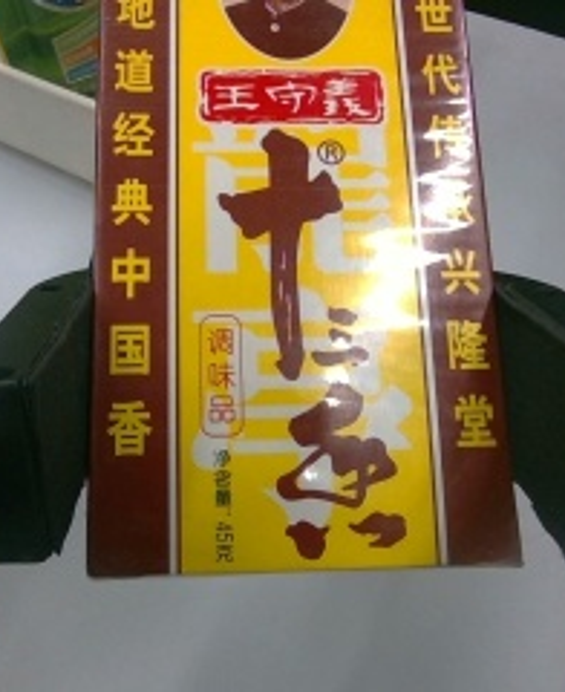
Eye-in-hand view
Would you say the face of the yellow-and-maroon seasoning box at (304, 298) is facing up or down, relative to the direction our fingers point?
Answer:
Up.
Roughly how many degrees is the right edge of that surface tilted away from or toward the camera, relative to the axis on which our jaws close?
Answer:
2° away from the camera.
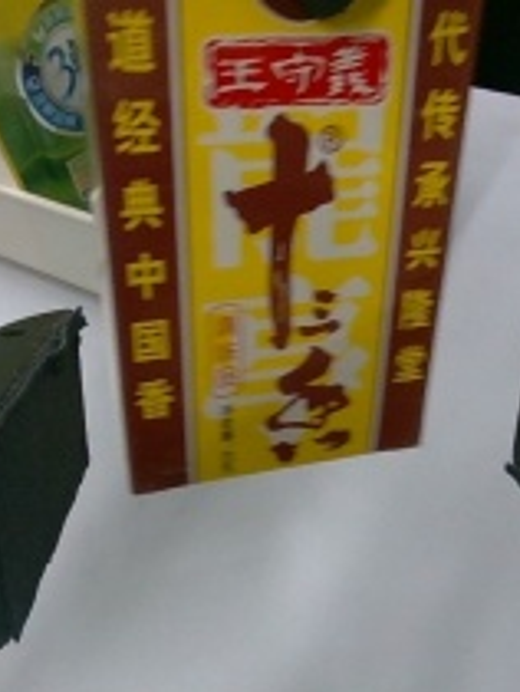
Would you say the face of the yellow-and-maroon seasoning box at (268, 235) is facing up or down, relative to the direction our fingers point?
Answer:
Down.
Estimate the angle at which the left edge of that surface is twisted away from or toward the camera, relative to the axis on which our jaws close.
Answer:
12° toward the camera.
